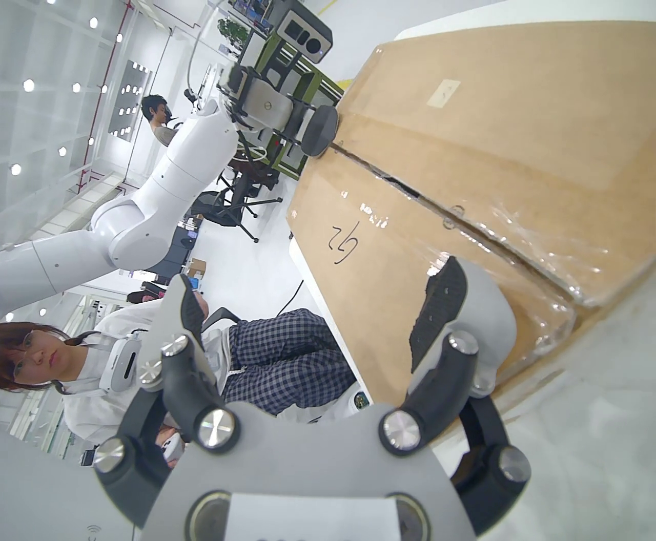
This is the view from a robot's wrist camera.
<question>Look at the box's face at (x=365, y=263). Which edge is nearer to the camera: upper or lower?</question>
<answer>The lower edge</answer>
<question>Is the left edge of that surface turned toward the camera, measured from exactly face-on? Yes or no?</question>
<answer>No</answer>
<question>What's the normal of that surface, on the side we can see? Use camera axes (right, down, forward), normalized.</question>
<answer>[-0.83, -0.21, -0.52]</answer>
